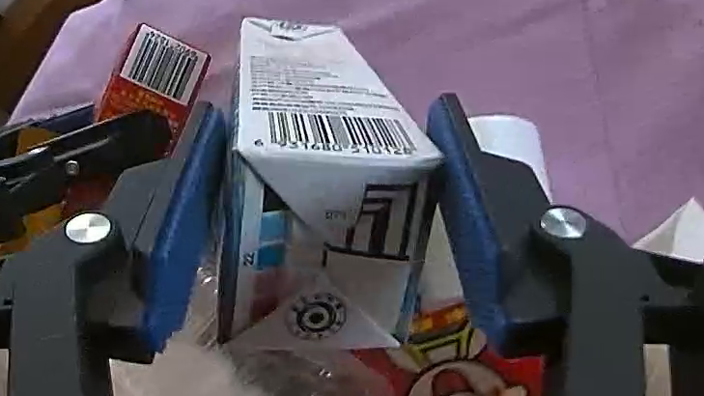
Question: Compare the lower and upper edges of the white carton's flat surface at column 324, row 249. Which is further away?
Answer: Lower.

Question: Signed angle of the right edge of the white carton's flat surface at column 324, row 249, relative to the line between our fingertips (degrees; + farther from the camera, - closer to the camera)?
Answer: 8

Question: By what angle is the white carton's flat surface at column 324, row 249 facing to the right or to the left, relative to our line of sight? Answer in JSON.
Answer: {"direction": "right", "degrees": 9}

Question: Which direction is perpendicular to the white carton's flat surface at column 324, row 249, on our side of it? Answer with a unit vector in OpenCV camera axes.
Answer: (0.17, 0.43, -0.89)

